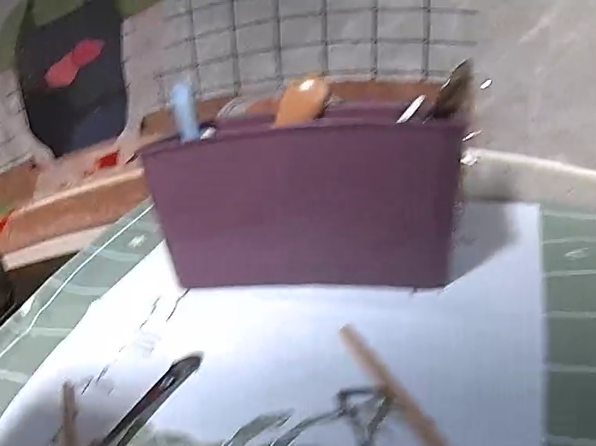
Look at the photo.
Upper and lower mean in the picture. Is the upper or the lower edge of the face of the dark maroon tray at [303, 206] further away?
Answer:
the lower edge
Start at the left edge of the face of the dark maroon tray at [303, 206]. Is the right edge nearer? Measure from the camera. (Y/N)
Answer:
Y
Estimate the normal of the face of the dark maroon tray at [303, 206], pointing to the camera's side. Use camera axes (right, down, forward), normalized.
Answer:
[-0.27, 0.39, -0.88]
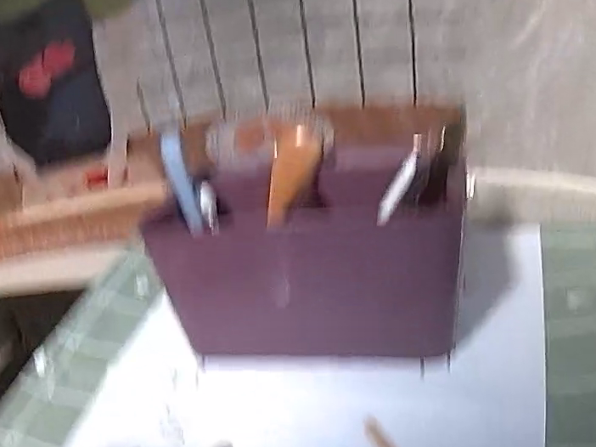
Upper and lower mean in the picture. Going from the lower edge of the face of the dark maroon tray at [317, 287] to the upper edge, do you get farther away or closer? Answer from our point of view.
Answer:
closer
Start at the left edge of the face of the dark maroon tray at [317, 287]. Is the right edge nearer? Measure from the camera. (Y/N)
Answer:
Y
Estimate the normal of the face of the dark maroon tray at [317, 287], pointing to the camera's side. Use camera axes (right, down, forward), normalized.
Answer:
[-0.23, 0.51, -0.83]
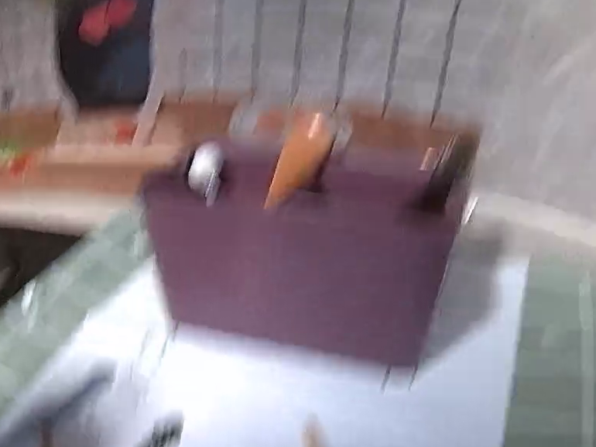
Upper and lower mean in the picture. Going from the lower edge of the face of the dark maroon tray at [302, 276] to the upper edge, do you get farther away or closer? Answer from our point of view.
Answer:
closer
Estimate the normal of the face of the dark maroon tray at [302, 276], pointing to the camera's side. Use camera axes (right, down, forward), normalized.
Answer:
[-0.35, 0.45, -0.82]
